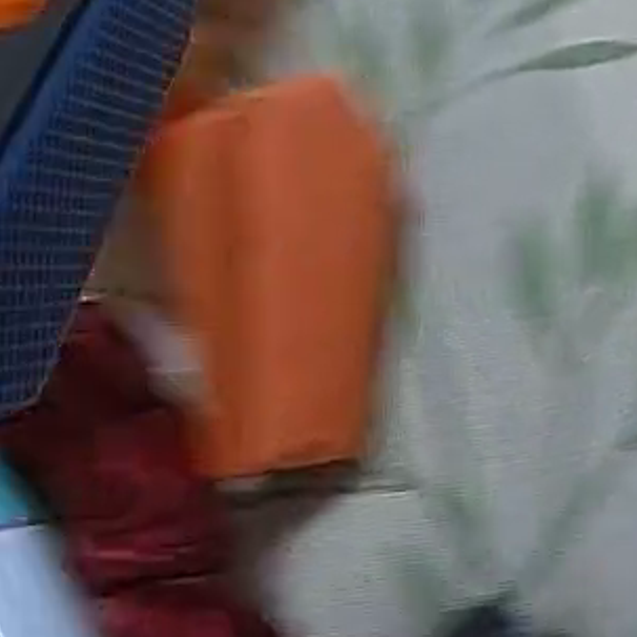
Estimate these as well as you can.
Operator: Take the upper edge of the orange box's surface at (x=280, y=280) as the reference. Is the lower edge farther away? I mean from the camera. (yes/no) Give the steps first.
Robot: Normal (right, down, forward): x=0.43, y=-0.13, z=-0.89
Result: No.
